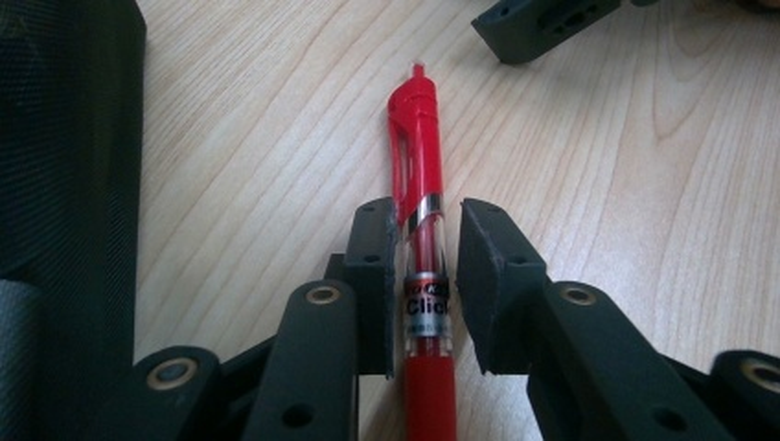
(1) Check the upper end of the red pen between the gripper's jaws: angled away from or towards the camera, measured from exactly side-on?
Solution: away from the camera
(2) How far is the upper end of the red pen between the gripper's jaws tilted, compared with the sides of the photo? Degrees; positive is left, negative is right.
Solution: 5
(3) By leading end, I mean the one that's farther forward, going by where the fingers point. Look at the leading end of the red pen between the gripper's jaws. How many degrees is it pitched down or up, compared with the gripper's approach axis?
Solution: 49 degrees up
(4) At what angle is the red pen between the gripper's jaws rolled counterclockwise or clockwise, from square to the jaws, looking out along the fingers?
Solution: 3 degrees counterclockwise
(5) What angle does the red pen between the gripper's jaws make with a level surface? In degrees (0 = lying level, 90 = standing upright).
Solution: 2 degrees
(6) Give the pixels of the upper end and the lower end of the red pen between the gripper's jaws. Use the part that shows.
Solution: (x=407, y=66) and (x=437, y=440)
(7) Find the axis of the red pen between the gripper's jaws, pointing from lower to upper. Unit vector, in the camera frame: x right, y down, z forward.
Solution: [-0.04, -0.91, 0.41]
